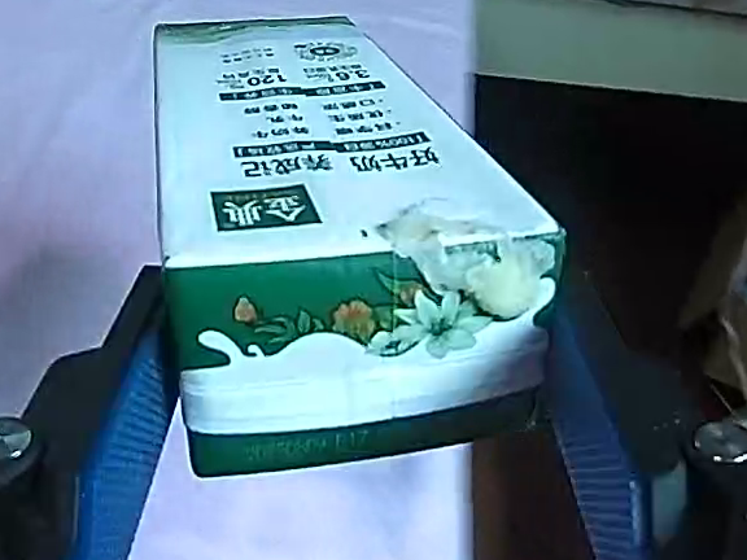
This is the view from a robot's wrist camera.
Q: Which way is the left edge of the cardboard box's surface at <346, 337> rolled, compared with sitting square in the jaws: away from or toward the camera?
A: toward
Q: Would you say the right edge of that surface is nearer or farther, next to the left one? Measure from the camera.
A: farther
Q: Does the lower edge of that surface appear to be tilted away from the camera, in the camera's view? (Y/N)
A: Y
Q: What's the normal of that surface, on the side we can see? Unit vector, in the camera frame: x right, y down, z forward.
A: x=0.19, y=0.40, z=-0.90
